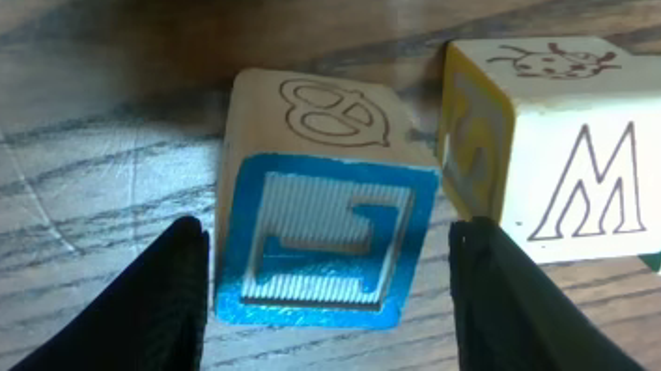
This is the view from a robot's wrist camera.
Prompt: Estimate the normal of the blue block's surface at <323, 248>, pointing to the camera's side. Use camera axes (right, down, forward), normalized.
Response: x=0.16, y=0.47, z=-0.87

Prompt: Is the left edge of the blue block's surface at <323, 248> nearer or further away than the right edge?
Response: nearer

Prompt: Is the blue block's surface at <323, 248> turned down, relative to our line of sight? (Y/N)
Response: Y

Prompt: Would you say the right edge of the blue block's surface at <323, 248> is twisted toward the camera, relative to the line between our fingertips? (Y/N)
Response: N

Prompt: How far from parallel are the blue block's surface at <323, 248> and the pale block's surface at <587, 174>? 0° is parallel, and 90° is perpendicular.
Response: 4°

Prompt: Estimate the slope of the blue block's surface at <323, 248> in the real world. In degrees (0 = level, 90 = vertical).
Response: 5°

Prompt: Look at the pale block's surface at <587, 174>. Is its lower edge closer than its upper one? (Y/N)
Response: N

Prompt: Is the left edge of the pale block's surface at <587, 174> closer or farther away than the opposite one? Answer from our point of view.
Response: closer

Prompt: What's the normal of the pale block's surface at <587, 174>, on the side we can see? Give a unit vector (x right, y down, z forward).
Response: x=0.16, y=0.53, z=-0.83

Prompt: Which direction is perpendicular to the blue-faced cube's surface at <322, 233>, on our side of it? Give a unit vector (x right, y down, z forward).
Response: x=0.16, y=0.47, z=-0.87

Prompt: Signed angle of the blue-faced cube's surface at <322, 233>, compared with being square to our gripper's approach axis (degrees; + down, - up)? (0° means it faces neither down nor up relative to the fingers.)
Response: -12

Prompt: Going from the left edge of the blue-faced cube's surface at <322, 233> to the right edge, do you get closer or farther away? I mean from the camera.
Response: farther away

